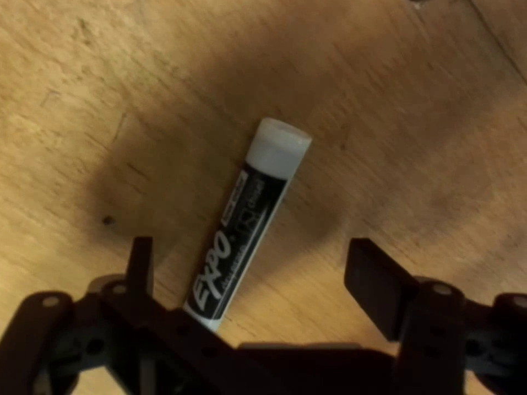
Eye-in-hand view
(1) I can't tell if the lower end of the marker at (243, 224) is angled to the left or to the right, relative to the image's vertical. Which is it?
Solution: left
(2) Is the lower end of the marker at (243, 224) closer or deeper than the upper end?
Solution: deeper
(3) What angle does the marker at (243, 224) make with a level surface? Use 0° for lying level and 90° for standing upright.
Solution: 0°
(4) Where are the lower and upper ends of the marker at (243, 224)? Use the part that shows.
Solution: (200, 324) and (286, 123)
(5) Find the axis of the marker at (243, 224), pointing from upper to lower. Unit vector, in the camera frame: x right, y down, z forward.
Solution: x=-0.37, y=0.87, z=0.32
